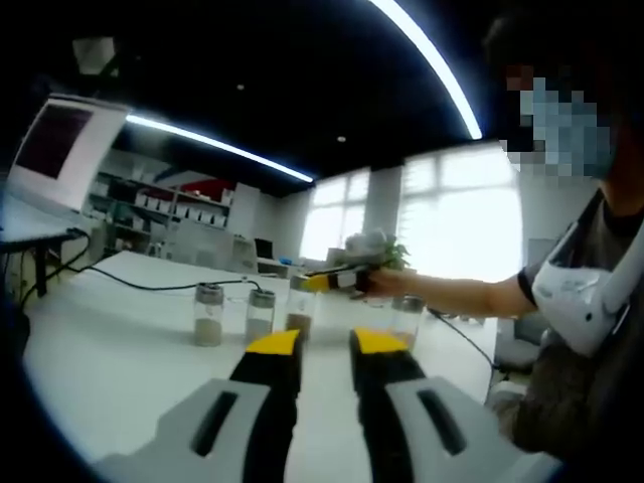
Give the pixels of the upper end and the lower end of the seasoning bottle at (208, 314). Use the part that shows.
(210, 282) and (208, 346)
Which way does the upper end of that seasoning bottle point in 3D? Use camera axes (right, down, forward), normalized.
x=0.15, y=-0.99, z=0.07
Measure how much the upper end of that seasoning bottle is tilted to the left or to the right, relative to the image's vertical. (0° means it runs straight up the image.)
2° to the right
